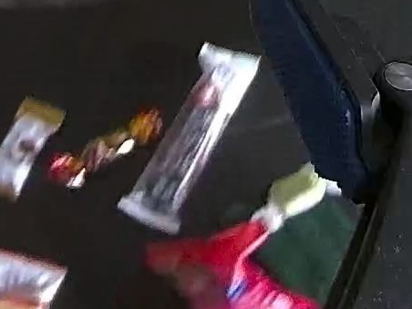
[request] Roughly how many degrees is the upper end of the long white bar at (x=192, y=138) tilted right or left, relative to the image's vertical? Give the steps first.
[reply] Ends: upper (x=241, y=50); lower (x=139, y=222)
Result: right by 31 degrees
